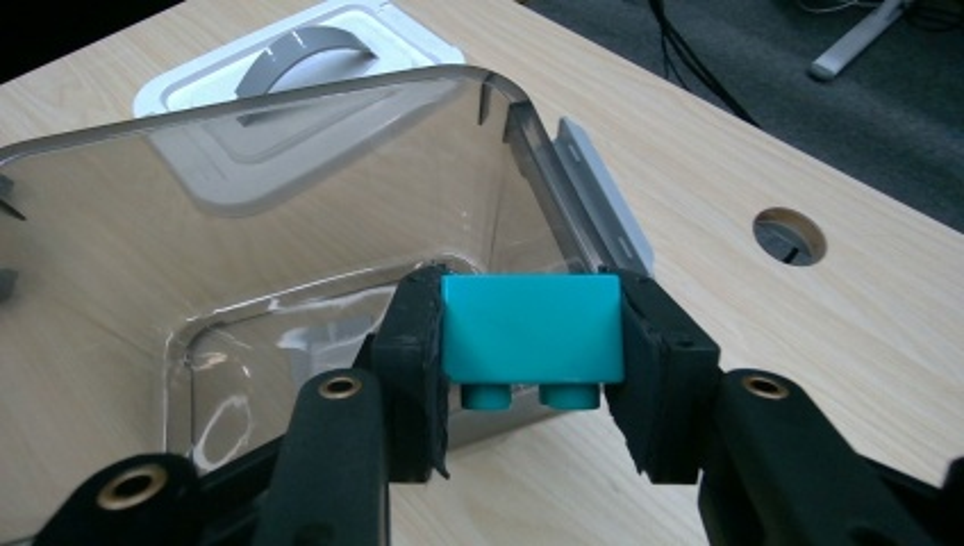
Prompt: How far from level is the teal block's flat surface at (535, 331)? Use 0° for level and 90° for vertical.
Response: 21 degrees.

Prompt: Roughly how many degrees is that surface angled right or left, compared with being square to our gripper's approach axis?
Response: 2 degrees left.

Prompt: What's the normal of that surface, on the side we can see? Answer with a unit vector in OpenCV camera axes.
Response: x=-0.03, y=-0.18, z=-0.98

